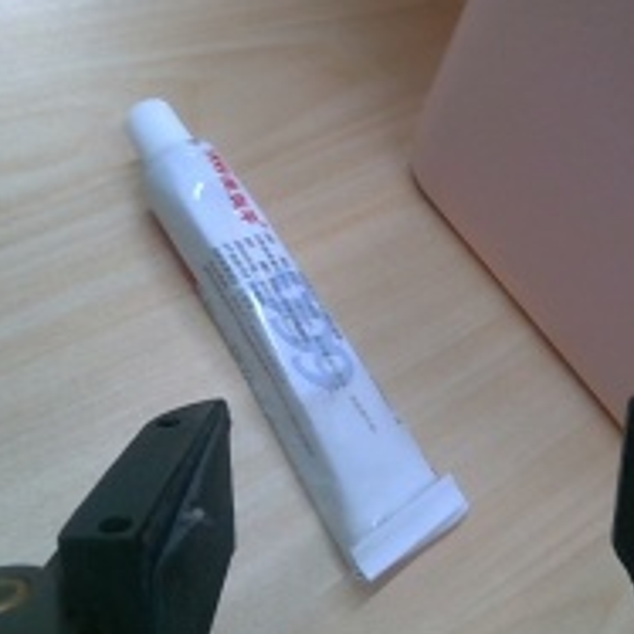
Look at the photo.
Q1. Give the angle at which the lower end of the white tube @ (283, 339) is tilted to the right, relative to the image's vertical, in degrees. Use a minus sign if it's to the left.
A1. 31

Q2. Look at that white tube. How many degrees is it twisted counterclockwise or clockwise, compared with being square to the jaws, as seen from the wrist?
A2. Counterclockwise by 34 deg

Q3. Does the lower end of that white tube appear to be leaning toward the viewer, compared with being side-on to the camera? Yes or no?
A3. Yes

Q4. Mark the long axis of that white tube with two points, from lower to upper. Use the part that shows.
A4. (412, 557) and (142, 101)

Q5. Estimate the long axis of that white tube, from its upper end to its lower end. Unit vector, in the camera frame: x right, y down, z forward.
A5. x=0.50, y=0.82, z=-0.27

